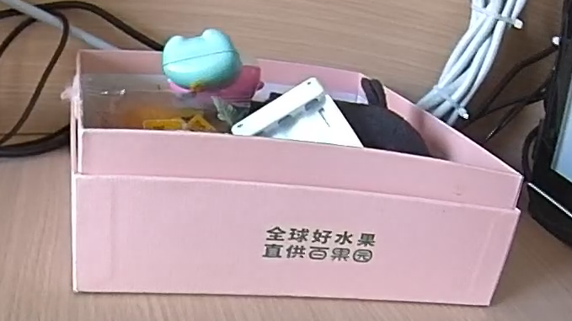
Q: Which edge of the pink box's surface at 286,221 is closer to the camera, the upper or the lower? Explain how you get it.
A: Normal (right, down, forward): x=0.27, y=0.35, z=-0.90
Result: upper
